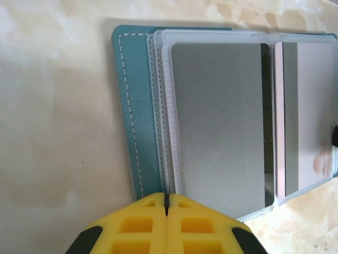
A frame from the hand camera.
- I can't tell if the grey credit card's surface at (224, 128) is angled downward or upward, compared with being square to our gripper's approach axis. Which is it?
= up
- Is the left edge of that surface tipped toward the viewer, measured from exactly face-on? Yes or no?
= yes
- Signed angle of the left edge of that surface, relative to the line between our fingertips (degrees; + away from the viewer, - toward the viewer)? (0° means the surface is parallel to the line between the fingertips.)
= -23
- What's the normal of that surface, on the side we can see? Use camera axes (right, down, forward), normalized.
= x=0.40, y=0.08, z=-0.91
